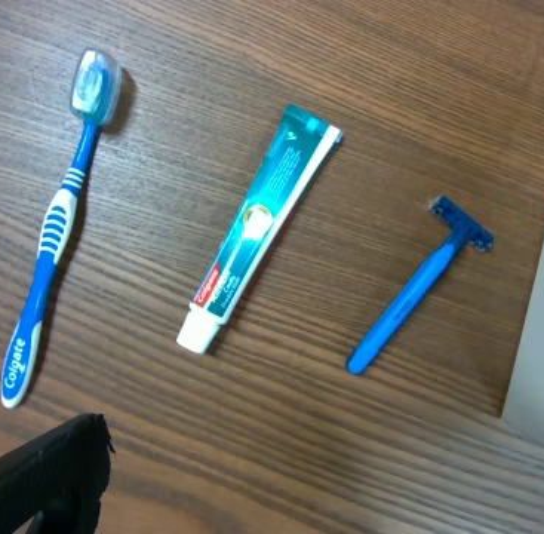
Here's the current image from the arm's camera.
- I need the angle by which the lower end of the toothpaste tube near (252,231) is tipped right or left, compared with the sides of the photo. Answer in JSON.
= {"direction": "left", "degrees": 29}
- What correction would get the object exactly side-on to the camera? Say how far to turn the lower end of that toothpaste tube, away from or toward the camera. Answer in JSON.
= {"turn": "away", "degrees": 6}
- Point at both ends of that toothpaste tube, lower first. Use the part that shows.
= (188,348) and (316,115)
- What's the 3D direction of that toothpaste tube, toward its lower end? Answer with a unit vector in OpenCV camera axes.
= x=-0.47, y=0.88, z=-0.06
